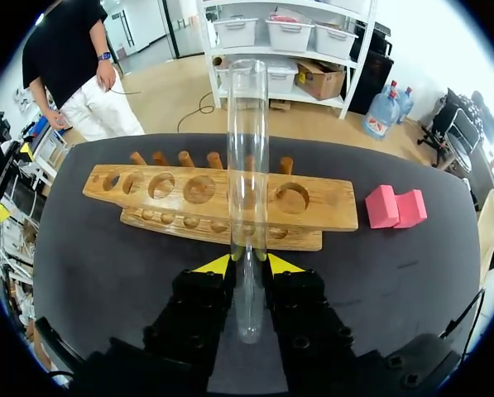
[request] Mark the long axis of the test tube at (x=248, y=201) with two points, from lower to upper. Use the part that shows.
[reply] (x=250, y=342) and (x=248, y=59)
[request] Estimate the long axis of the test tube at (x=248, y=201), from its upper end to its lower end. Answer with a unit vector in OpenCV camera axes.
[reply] (0.01, 0.99, 0.11)
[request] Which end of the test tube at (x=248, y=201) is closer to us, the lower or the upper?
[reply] the upper end
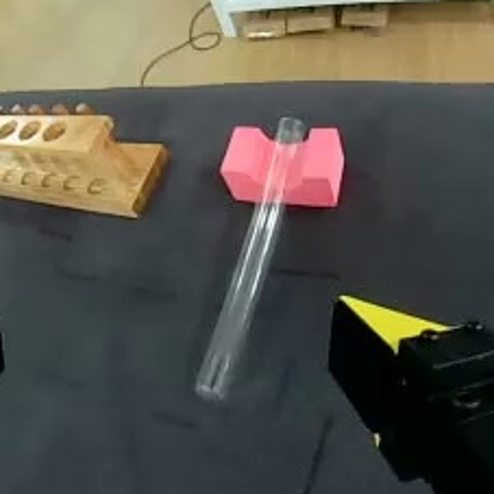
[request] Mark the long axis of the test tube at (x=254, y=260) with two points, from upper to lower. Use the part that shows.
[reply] (x=293, y=118) and (x=207, y=399)
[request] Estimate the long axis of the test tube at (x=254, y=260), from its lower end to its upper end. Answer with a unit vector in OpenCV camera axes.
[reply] (0.28, -0.92, 0.26)
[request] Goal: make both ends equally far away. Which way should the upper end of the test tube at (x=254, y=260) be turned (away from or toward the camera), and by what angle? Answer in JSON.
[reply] {"turn": "toward", "degrees": 15}
